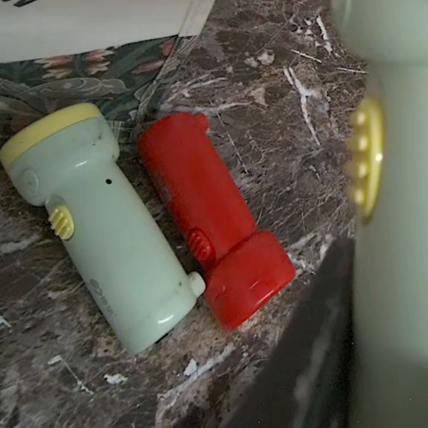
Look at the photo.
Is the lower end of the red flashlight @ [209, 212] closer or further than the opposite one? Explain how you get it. Ends: lower [261, 307]; upper [160, 120]
Axis, upper to lower (right, down, forward): [0.51, 0.83, -0.21]
Result: closer
